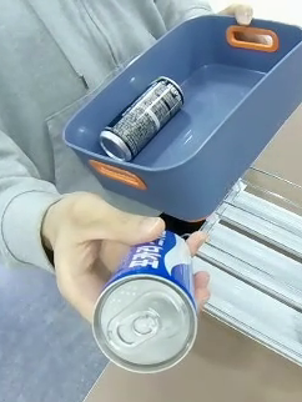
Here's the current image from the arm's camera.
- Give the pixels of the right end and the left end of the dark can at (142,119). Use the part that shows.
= (178,86) and (107,154)
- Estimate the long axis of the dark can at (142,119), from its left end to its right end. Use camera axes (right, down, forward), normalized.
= (0.60, -0.70, 0.39)
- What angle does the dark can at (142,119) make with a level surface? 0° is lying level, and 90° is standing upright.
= 4°
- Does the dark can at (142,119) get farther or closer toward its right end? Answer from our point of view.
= farther
